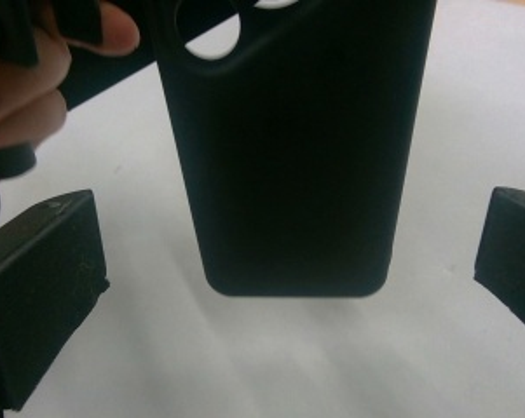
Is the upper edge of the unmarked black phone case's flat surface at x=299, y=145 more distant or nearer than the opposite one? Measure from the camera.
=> nearer
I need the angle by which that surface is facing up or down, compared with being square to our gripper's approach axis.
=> 13° down
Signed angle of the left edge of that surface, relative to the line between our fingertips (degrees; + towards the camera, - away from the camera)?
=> -5
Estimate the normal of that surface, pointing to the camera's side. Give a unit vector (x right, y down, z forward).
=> [-0.09, 0.51, -0.85]
